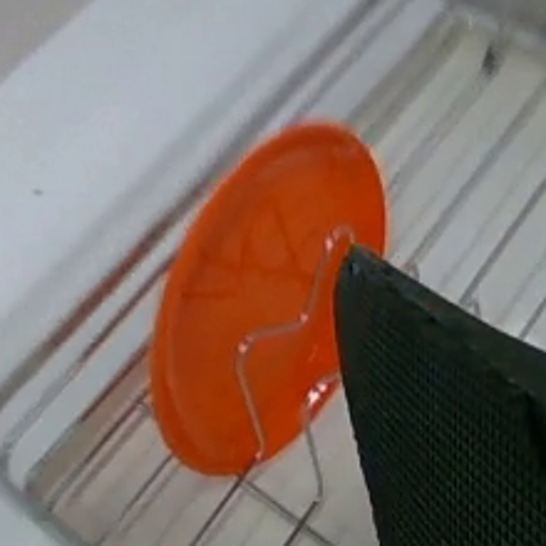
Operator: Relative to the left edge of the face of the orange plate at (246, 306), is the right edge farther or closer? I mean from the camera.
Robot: Farther
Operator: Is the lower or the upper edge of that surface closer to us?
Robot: Upper
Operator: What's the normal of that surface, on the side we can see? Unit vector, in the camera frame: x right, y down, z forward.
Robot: x=0.78, y=0.33, z=-0.53
